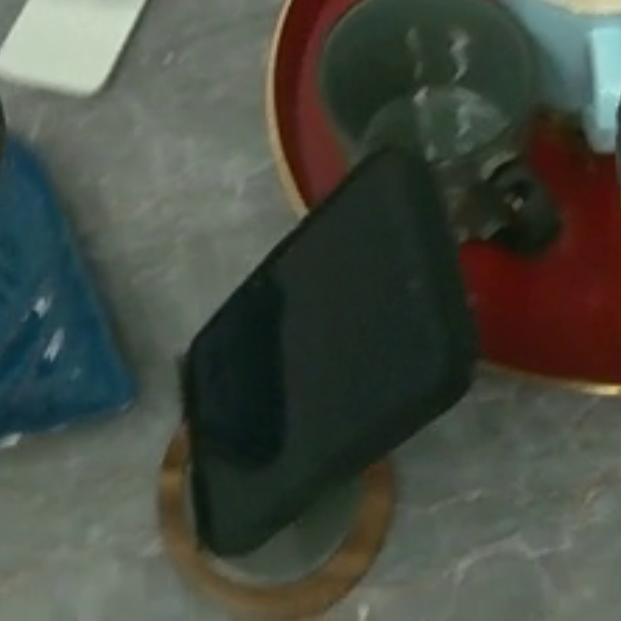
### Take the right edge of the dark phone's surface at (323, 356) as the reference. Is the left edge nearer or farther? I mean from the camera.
farther

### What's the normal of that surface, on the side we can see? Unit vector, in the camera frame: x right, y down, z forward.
(-0.86, -0.06, -0.51)

